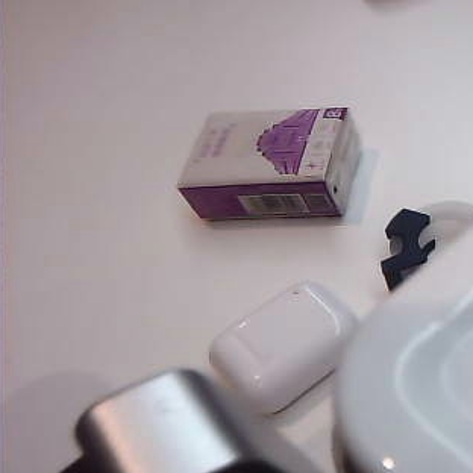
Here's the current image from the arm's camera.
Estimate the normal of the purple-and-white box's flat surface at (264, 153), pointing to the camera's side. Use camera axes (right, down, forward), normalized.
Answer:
x=-0.40, y=-0.66, z=-0.64
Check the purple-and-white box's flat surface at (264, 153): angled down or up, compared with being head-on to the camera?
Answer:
Up.
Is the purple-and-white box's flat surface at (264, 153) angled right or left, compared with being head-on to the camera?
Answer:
Left.
